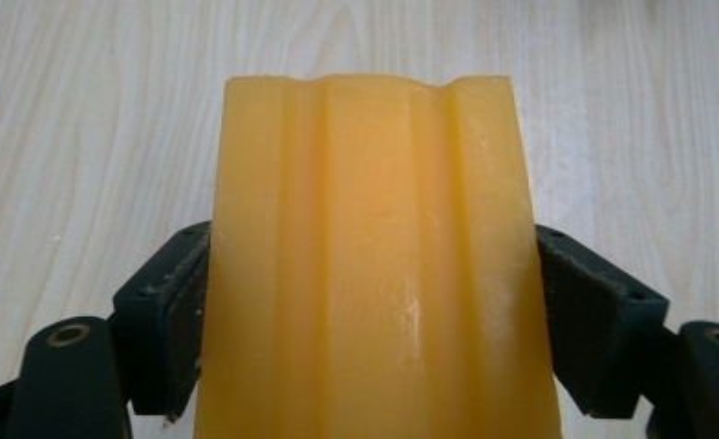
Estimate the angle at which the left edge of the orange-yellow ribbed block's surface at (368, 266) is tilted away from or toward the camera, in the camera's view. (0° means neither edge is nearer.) 5° toward the camera
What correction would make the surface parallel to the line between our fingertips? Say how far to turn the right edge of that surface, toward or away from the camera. turn it 1° away from the camera
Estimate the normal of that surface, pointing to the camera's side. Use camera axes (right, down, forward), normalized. x=0.06, y=-0.24, z=-0.97
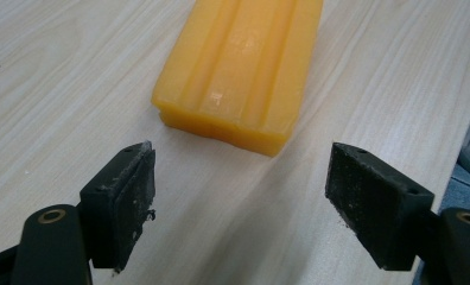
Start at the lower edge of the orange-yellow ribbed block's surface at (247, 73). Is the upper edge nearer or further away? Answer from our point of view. further away
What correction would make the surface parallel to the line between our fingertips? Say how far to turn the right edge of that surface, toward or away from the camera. 0°
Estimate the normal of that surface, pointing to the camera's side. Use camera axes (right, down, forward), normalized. x=0.07, y=-0.36, z=-0.93
